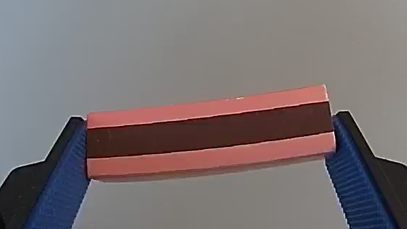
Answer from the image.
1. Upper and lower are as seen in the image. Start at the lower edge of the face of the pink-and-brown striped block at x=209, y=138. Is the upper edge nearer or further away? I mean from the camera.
Further away.
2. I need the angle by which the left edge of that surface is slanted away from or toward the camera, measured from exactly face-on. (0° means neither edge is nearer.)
8 degrees away.
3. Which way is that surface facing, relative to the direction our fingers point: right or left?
Left.
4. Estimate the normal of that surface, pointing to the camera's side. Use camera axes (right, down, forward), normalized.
(-0.14, -0.26, -0.95)
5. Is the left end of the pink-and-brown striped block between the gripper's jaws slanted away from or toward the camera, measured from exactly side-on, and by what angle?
6 degrees away.
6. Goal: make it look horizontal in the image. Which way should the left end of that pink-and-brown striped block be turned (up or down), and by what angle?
Turn it 8 degrees up.
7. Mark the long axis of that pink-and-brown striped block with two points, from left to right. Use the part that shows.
x=85, y=151 and x=332, y=117
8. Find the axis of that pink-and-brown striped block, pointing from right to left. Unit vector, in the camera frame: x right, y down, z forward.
(-0.98, 0.14, 0.11)
